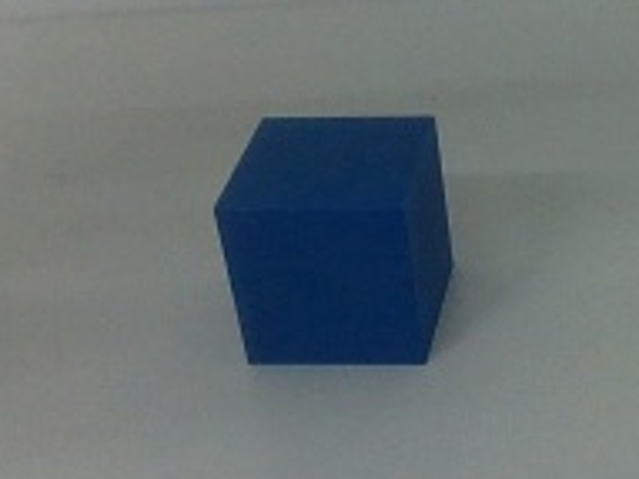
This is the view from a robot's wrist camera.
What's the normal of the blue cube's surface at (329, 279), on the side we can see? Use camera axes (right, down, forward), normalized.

[-0.17, 0.60, -0.79]

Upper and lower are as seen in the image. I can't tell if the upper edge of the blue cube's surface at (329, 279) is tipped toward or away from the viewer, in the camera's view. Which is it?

Toward

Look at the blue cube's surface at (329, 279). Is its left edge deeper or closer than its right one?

Deeper

